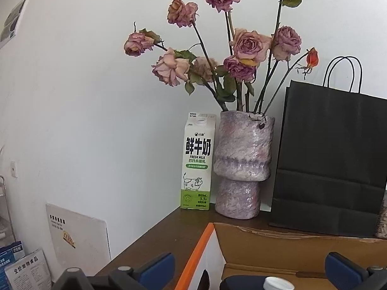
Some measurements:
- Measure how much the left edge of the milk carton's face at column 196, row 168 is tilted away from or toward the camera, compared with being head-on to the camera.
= 6° away
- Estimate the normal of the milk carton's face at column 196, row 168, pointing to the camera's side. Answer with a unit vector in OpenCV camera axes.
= [-0.11, 0.05, -0.99]
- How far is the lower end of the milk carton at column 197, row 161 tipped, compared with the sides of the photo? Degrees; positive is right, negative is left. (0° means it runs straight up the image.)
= -3
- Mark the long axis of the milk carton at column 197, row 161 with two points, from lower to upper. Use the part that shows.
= column 195, row 209 and column 201, row 113
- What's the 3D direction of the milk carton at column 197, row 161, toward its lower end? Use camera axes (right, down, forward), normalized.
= [-0.05, 1.00, 0.05]
